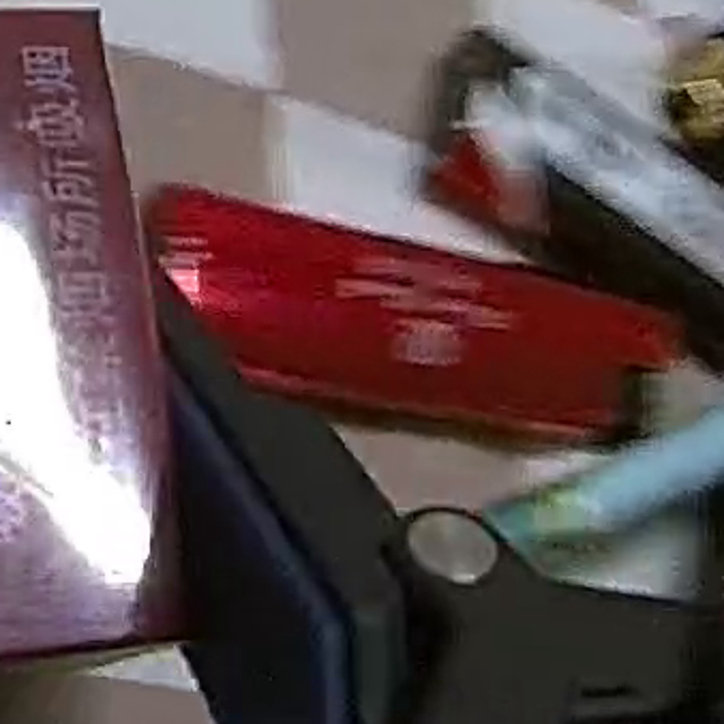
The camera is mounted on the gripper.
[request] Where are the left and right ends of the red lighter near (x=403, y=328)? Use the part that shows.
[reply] (x=138, y=246) and (x=664, y=404)
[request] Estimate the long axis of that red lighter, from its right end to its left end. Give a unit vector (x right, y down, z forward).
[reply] (-0.84, -0.26, -0.47)
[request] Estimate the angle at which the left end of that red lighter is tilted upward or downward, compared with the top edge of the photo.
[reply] 17 degrees up.
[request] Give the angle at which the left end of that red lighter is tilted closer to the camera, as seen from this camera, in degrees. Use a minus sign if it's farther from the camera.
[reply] 31
